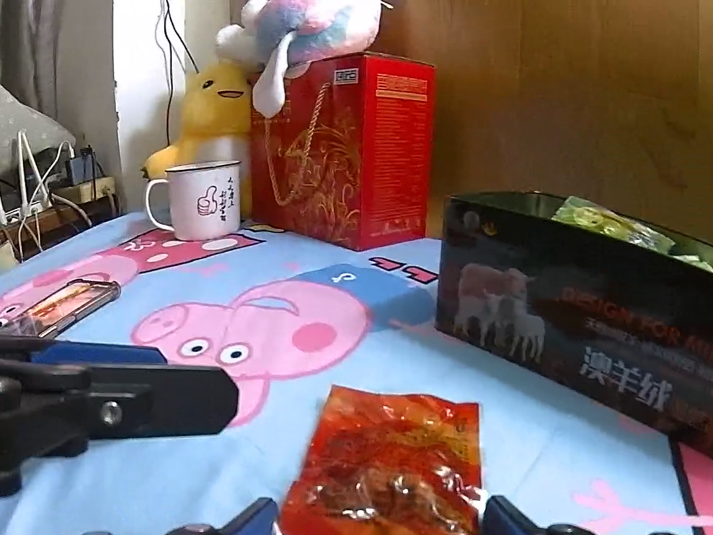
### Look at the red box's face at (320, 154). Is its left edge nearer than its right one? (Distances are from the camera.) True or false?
False

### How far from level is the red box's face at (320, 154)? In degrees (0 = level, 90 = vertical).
88 degrees

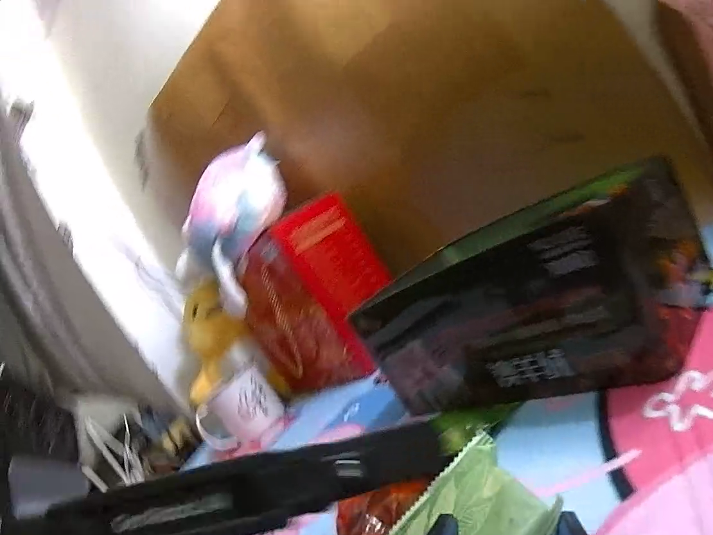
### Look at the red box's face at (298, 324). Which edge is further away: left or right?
The left edge

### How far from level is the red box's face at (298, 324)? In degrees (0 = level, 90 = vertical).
89 degrees

